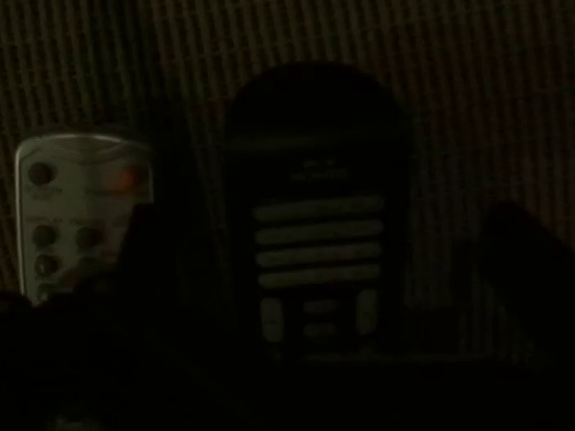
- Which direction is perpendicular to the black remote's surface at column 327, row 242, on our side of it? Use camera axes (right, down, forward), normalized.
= x=0.16, y=0.52, z=-0.84
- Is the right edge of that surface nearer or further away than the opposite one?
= Further away
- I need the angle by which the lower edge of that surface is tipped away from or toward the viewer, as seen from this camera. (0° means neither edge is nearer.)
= Away by 35 degrees
